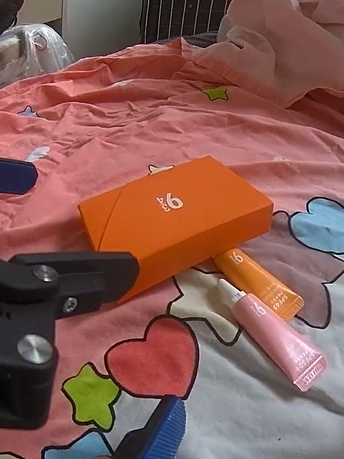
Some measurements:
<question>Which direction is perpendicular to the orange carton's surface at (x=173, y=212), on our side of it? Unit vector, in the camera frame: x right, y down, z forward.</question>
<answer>[-0.13, -0.74, -0.66]</answer>
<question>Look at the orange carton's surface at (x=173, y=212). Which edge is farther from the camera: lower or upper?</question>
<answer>Upper.</answer>
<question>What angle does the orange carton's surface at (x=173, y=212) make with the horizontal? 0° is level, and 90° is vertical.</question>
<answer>6 deg.</answer>
